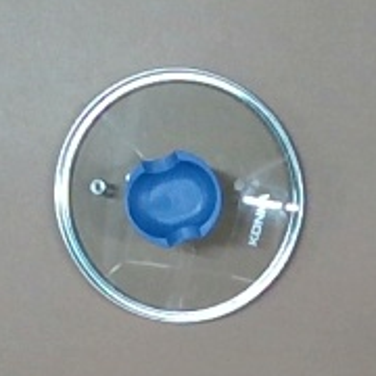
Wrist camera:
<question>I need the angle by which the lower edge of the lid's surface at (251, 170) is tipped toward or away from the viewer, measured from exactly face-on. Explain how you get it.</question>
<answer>Normal (right, down, forward): [-0.10, -0.02, -0.99]
Result: Toward by 2 degrees</answer>
